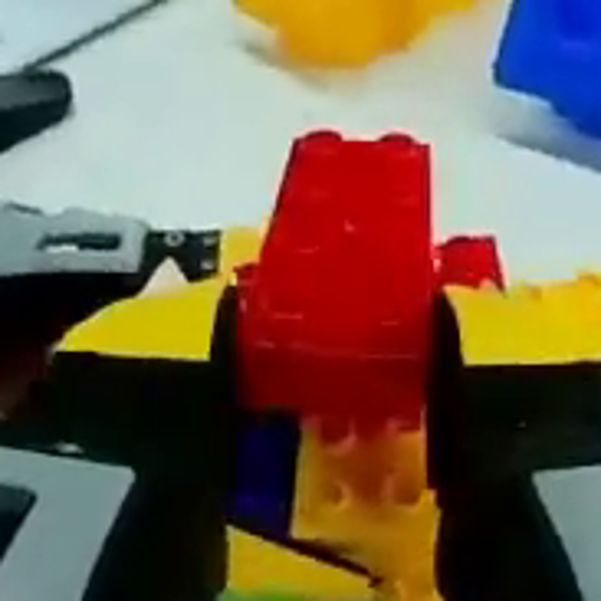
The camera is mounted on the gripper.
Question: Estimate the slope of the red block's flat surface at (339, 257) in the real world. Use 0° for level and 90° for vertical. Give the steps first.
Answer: Normal (right, down, forward): [-0.01, -0.65, -0.76]
Up: [-0.24, -0.65, -0.72]
Result: 14 deg

